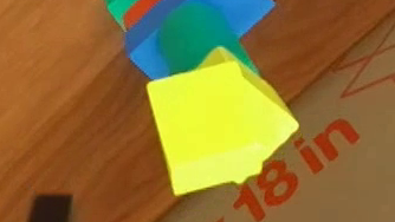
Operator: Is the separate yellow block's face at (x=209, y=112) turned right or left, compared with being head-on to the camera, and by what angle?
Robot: 3° right
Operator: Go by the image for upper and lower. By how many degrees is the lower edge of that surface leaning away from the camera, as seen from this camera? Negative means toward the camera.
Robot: -7
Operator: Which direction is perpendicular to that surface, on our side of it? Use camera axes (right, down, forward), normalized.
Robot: [0.04, -0.12, -0.99]
